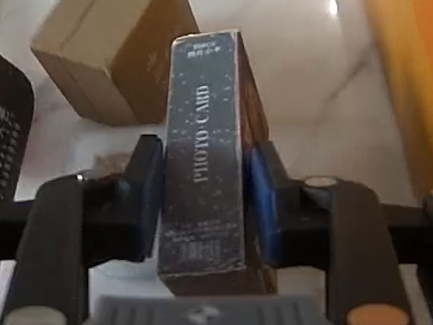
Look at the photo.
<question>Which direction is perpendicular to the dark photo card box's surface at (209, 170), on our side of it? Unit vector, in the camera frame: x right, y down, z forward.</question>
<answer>(-0.17, -0.61, -0.77)</answer>
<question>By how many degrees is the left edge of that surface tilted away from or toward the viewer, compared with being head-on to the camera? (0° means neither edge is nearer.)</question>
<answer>Away by 13°</answer>
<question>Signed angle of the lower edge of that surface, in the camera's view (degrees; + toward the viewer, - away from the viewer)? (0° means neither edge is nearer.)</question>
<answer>38</answer>
